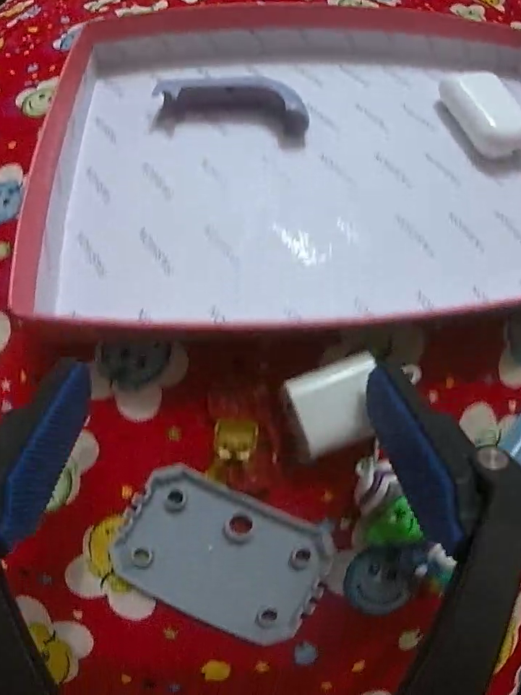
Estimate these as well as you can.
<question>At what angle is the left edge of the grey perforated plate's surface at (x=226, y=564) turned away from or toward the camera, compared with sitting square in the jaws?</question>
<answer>4° away from the camera</answer>
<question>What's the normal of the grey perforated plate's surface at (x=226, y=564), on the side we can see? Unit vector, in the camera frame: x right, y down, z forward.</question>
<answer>x=0.02, y=-0.38, z=-0.92</answer>
